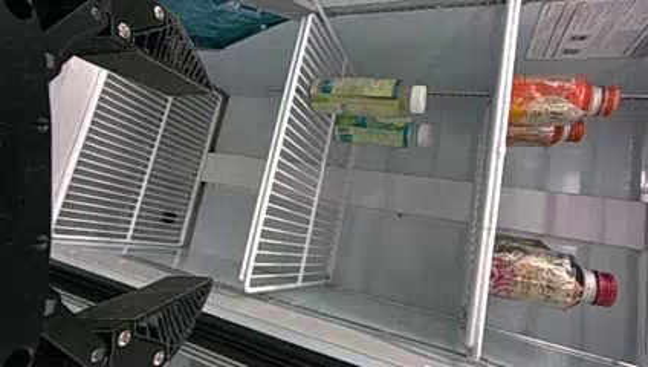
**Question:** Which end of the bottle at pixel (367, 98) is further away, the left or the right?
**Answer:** left

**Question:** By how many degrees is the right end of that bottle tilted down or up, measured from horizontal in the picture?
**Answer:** 3° down

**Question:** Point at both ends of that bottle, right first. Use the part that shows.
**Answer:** (426, 101) and (310, 95)

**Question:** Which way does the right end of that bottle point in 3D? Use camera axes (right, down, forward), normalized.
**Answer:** [0.93, 0.14, -0.35]

